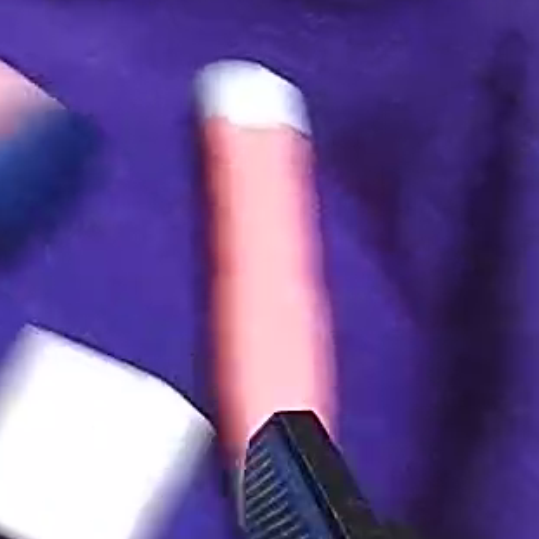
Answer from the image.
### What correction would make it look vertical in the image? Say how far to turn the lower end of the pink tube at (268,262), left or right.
turn it left by 4 degrees

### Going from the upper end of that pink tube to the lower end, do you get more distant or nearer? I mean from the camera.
nearer

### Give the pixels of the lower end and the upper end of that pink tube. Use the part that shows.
(276,466) and (251,58)

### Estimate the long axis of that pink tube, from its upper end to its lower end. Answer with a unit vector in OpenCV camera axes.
x=0.06, y=0.89, z=-0.46

